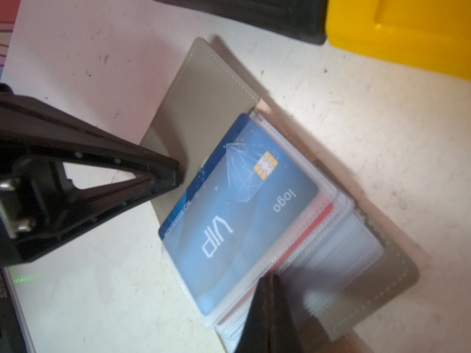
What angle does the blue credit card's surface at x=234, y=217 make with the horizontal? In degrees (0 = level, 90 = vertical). 1°
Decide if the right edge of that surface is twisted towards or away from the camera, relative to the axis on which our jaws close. towards
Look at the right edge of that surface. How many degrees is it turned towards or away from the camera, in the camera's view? 35° towards
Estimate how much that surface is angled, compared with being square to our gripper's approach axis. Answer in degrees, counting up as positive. 30
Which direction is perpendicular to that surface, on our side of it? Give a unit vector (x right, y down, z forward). (-0.57, -0.04, -0.82)
